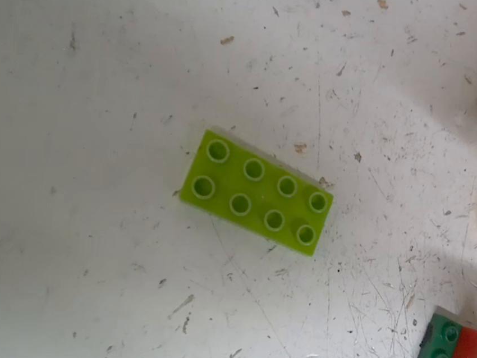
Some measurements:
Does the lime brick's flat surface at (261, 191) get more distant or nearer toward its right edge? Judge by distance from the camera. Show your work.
Normal (right, down, forward): x=0.11, y=-0.17, z=-0.98
Result: More distant.
